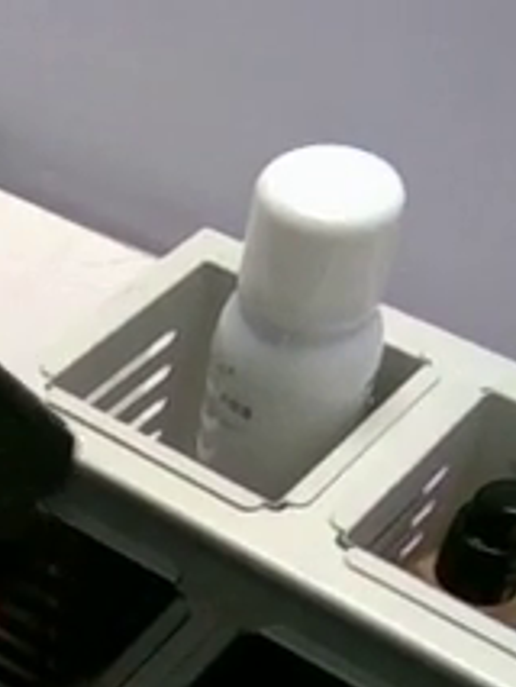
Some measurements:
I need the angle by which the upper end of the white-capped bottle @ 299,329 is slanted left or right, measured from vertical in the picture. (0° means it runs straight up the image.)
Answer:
Right by 14 degrees
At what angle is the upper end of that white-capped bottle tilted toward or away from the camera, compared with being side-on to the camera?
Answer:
Toward by 26 degrees
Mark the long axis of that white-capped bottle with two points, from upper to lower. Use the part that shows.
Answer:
344,146 and 258,495
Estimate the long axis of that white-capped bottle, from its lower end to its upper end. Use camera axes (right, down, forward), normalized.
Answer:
[0.17, -0.88, -0.45]
